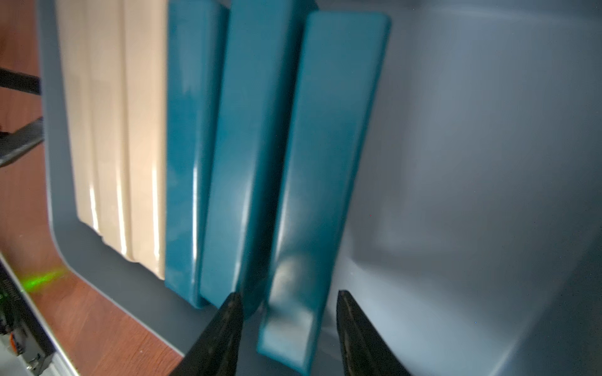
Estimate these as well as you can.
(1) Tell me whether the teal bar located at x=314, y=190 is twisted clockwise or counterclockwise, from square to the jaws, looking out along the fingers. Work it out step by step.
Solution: Ends: upper x=342, y=10; lower x=286, y=371
Axis, lower to upper (right, down, forward): (0.15, -0.97, -0.19)
Fingers: (-0.02, -0.45, 0.89)
Result: CW
